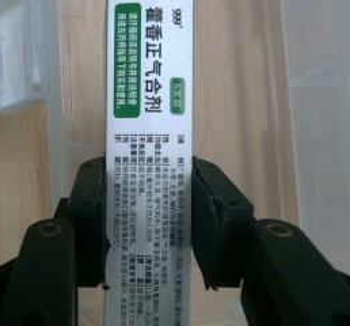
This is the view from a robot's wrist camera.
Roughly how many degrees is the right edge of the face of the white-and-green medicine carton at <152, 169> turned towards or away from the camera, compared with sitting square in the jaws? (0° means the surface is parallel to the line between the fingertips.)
0 degrees
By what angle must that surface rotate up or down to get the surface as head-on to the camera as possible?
turn it 1 degree up
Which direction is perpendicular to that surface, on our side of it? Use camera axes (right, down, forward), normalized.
(0.18, 0.00, -0.98)
